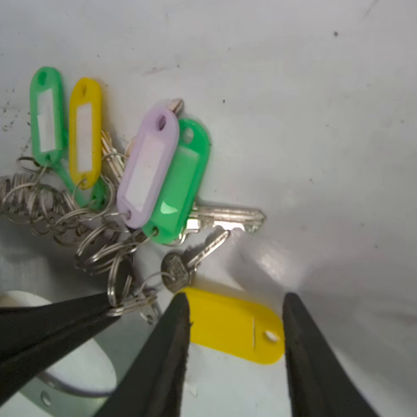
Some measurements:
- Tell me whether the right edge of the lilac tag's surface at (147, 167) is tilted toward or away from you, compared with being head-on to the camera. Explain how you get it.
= Normal (right, down, forward): x=-0.51, y=0.19, z=-0.84
Result: toward me
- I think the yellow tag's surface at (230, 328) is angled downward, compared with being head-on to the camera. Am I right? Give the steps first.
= Normal (right, down, forward): x=-0.49, y=0.25, z=-0.84
Result: yes
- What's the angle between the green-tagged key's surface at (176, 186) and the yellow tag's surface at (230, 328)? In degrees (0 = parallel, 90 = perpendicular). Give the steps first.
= Normal (right, down, forward): x=-0.48, y=0.18, z=-0.86
Other normal: x=-0.49, y=0.25, z=-0.84
Result: 4 degrees
